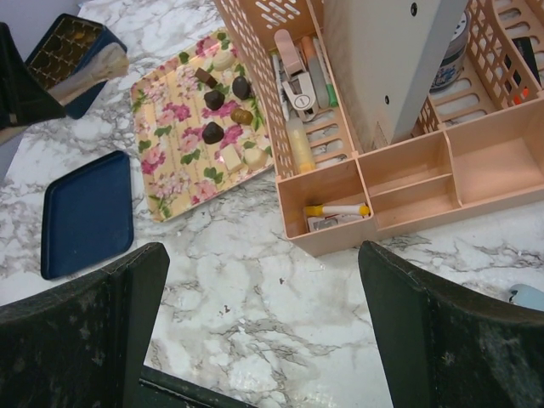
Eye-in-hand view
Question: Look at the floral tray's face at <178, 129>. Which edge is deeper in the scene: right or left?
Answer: The left edge

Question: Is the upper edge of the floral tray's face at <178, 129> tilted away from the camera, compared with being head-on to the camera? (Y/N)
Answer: Y

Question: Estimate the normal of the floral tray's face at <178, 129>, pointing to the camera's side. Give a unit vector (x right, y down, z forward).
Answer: (-0.37, -0.32, -0.87)

